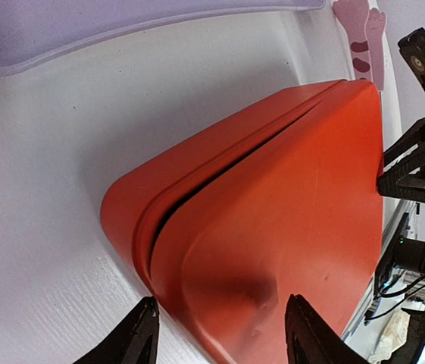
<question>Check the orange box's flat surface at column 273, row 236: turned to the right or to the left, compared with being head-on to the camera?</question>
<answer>to the right</answer>
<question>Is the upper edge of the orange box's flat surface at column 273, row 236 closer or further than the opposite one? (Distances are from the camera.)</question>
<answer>closer</answer>
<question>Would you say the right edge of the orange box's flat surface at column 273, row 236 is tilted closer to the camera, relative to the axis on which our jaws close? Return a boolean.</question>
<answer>false</answer>
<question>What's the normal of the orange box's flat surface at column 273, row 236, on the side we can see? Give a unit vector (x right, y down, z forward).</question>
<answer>x=0.60, y=0.09, z=-0.79</answer>
